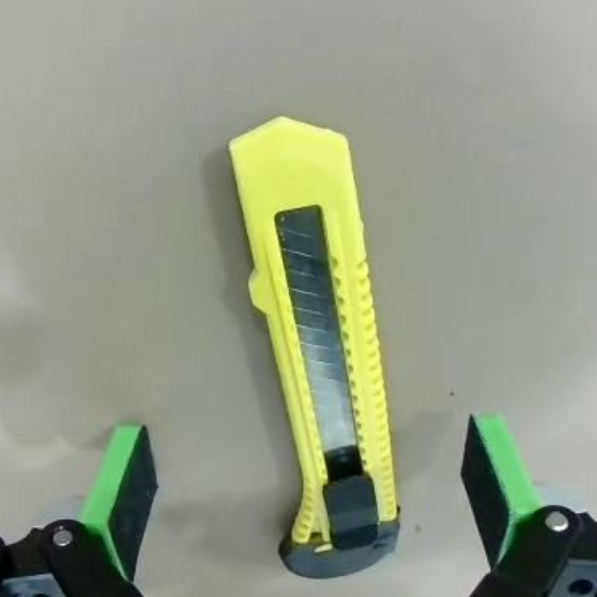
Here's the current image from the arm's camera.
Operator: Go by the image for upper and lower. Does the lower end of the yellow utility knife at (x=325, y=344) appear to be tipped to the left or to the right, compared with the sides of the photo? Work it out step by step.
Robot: Ends: lower (x=366, y=571); upper (x=283, y=117)
Result: Right.
